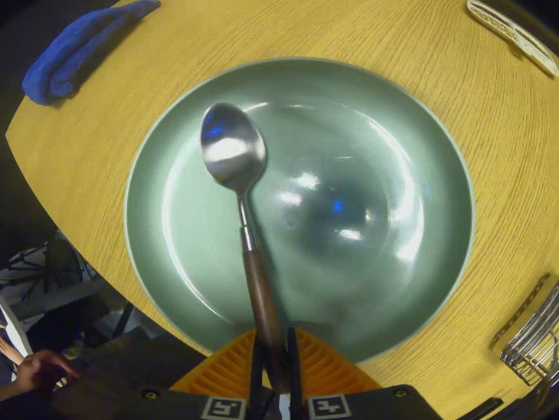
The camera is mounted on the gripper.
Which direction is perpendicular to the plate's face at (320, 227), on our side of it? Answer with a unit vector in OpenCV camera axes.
x=-0.22, y=-0.05, z=-0.97

